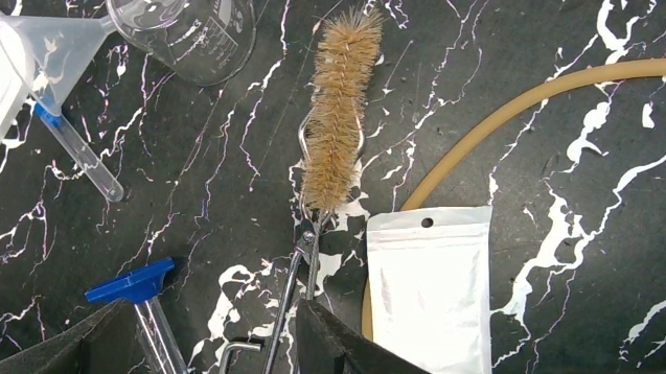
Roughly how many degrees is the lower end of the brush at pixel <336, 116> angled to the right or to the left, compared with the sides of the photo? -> to the left by 8 degrees
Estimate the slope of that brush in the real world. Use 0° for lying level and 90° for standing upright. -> 10 degrees
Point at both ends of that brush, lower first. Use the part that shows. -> <323, 213> and <352, 7>
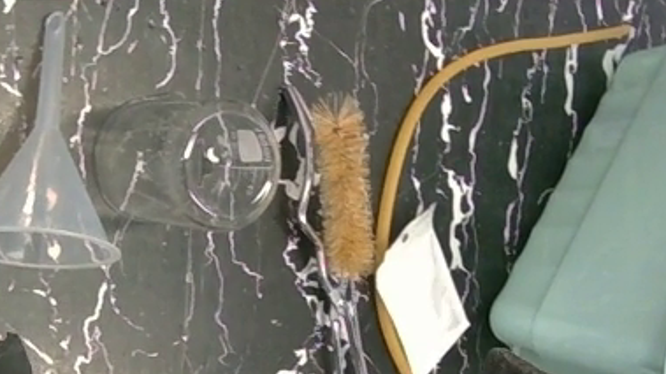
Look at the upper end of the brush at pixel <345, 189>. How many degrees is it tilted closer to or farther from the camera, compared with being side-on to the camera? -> closer to the camera by 18 degrees
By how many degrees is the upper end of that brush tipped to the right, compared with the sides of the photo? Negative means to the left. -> -6
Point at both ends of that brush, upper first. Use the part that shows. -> <335, 96> and <354, 280>
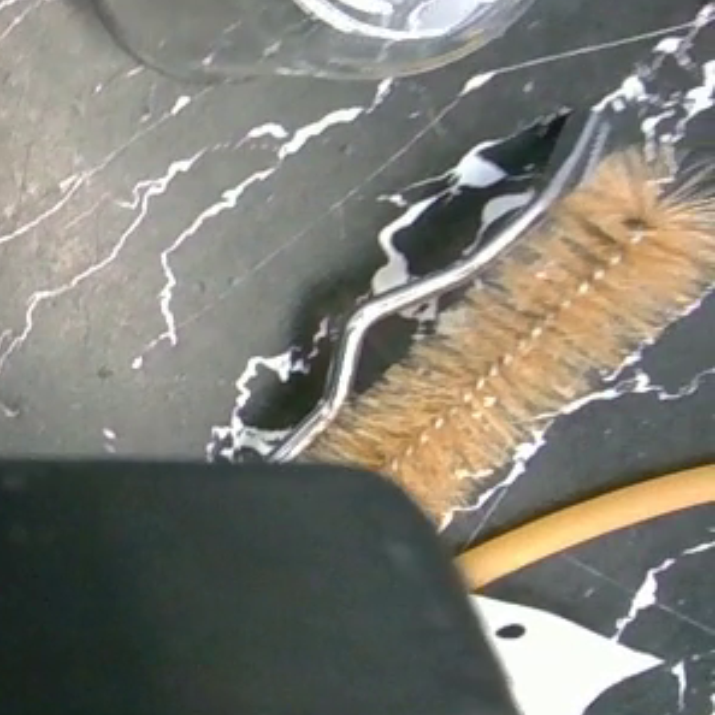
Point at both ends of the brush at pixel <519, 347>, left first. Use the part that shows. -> <364, 496> and <697, 179>
